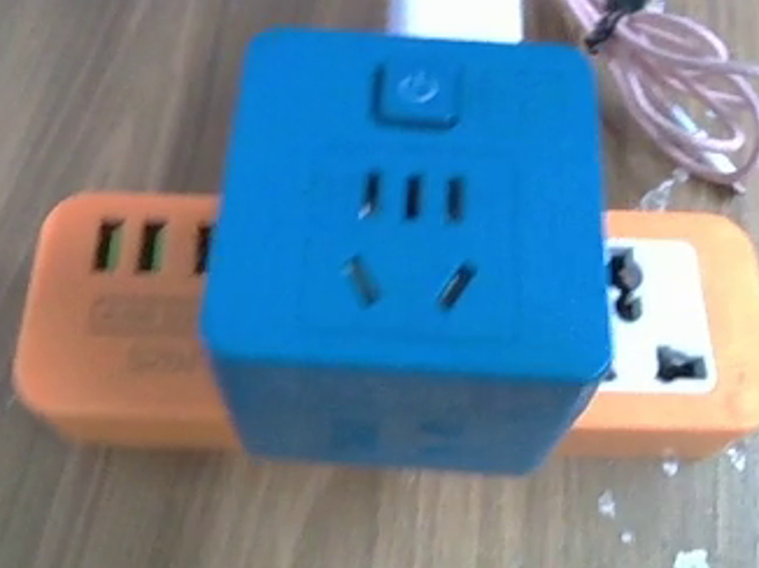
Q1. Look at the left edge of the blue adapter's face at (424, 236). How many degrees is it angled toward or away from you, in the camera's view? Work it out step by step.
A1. Normal (right, down, forward): (0.02, -0.37, -0.93)
Result: Toward me by 4°.

